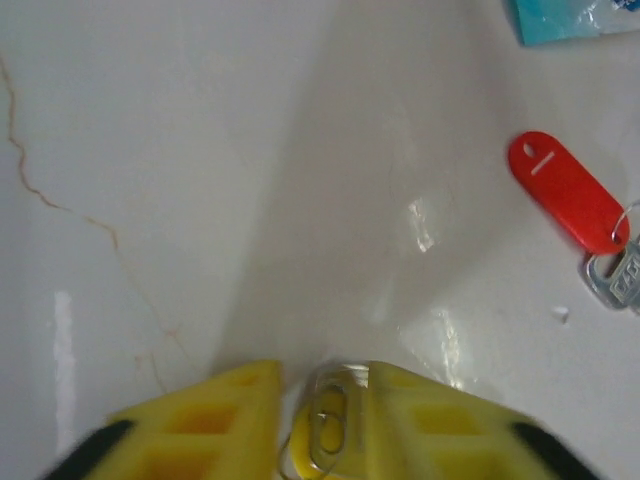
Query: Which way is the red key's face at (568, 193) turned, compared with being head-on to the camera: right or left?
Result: Right
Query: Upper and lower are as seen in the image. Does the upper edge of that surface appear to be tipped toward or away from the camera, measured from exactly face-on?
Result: Away from the camera
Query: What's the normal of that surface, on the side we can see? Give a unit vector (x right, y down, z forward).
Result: x=0.14, y=-0.22, z=-0.97
